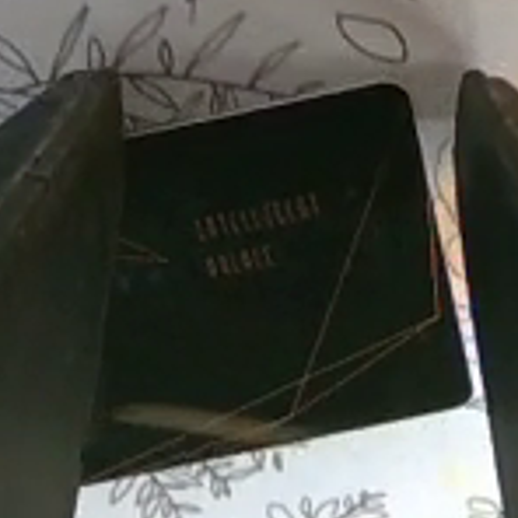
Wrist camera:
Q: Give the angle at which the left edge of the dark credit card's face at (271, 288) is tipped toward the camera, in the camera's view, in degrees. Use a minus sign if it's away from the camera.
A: 5
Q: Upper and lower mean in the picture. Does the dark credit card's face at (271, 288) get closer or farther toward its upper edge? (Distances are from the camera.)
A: Closer
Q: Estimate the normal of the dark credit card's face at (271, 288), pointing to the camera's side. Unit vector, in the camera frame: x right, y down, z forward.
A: x=0.06, y=0.60, z=-0.80
